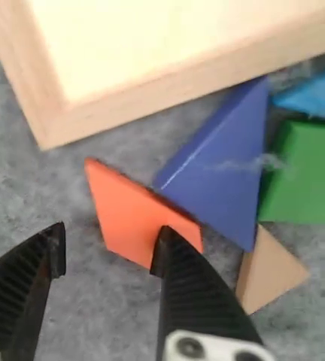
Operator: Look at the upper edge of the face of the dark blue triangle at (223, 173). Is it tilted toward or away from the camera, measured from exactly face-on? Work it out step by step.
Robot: Normal (right, down, forward): (0.23, 0.44, -0.87)
Result: Toward
